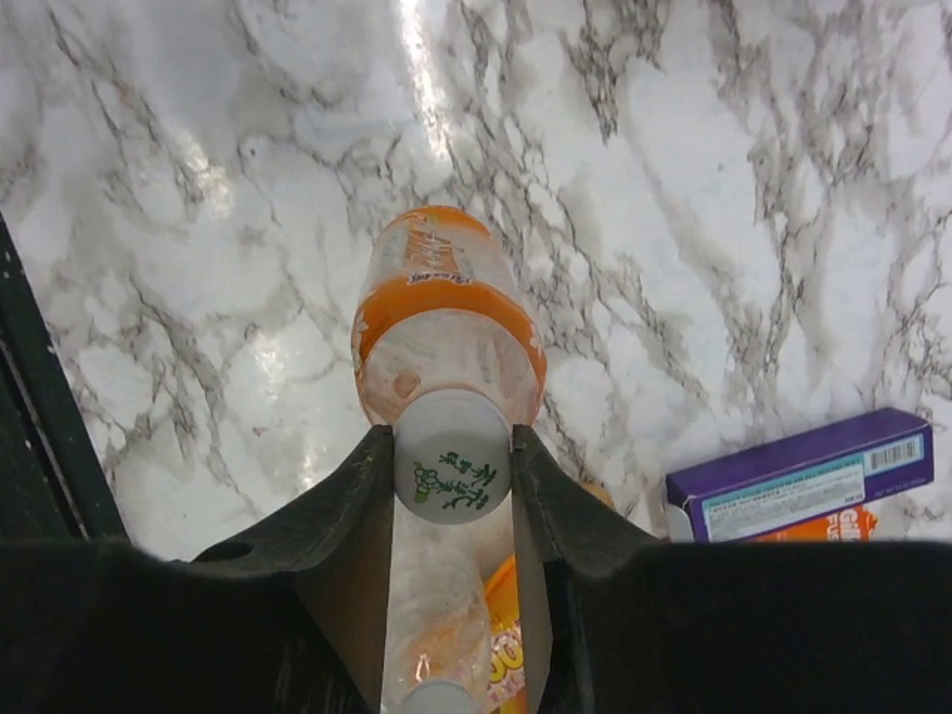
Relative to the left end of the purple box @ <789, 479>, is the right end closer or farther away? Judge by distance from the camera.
Farther away.
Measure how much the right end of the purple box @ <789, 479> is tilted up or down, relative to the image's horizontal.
Up by 17°.
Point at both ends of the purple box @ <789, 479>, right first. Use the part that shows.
<935, 436> and <664, 517>
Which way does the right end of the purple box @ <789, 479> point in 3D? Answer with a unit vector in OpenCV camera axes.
(0.96, -0.25, 0.07)
